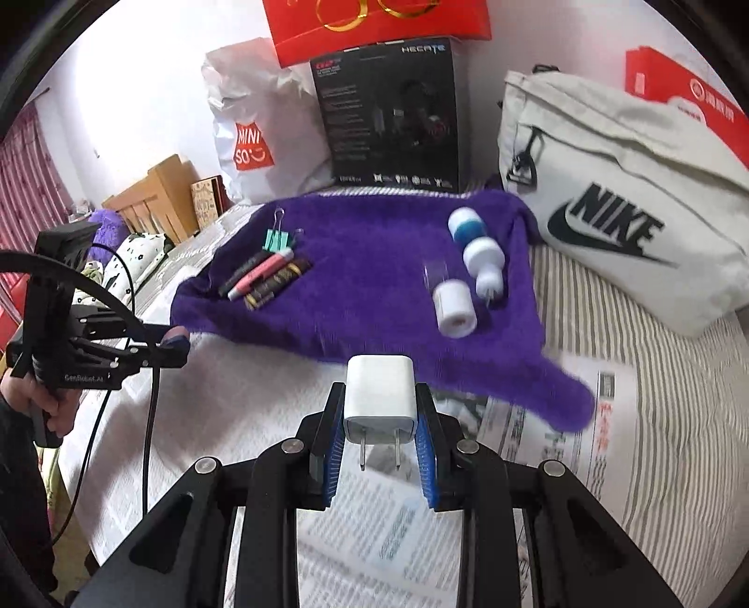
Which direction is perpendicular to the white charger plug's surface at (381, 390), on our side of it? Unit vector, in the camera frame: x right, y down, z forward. [-0.05, -0.73, -0.68]
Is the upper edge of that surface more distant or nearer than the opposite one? more distant
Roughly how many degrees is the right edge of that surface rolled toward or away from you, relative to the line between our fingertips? toward by 2 degrees
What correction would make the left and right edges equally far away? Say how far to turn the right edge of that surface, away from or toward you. turn it away from me by 2 degrees
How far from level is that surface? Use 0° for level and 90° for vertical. 7 degrees
